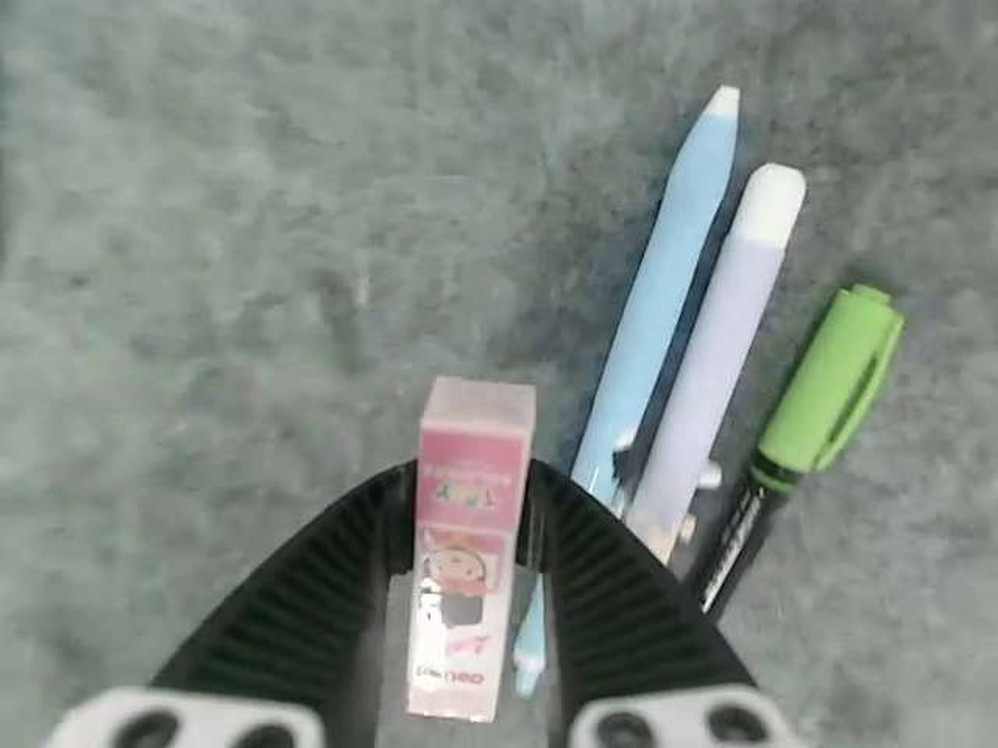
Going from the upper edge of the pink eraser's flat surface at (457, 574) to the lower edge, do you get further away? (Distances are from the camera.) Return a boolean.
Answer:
true
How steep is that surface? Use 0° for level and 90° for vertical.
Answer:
5 degrees
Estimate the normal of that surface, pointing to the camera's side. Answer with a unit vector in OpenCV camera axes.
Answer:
(-0.04, 0.38, -0.93)
